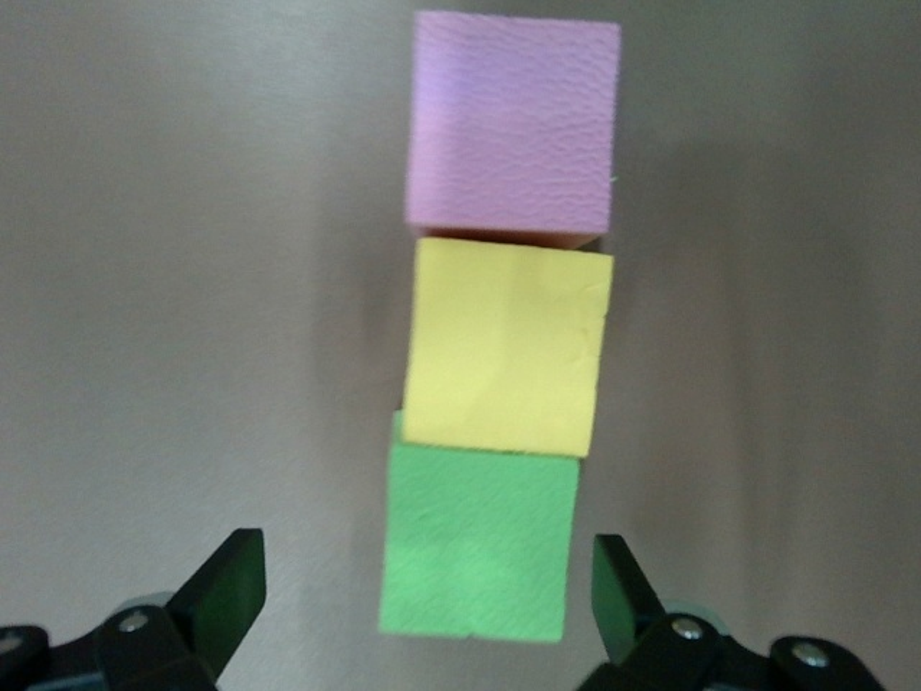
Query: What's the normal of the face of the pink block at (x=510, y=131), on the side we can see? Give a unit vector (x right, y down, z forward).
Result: x=0.06, y=0.08, z=-1.00
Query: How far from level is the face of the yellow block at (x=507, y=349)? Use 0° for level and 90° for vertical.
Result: 1 degree
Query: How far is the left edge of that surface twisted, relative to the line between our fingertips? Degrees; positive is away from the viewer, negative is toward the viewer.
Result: -4
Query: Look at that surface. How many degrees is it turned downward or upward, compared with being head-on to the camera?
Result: 4 degrees down
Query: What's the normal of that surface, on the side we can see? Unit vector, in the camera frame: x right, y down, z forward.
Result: x=0.06, y=0.06, z=-1.00
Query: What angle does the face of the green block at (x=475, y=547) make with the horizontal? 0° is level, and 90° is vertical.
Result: 2 degrees
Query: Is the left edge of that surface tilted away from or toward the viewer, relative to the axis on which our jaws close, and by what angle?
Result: 4 degrees toward
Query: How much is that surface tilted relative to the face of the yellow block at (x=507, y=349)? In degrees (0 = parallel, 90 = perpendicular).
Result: 1 degree
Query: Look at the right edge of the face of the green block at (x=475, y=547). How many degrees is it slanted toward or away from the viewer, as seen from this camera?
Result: 5 degrees away
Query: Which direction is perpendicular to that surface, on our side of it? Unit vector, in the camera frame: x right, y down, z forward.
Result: x=0.05, y=0.06, z=-1.00
